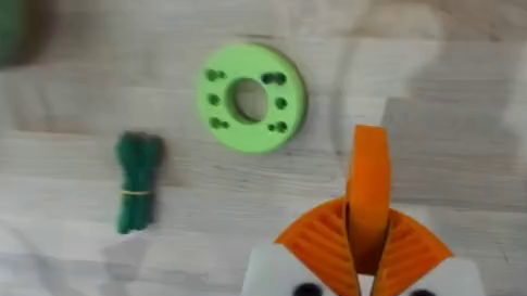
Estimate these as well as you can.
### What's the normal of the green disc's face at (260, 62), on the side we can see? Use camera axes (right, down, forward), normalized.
x=-0.33, y=0.23, z=-0.92

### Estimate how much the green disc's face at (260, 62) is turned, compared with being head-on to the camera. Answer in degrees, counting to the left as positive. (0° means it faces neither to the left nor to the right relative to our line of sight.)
20

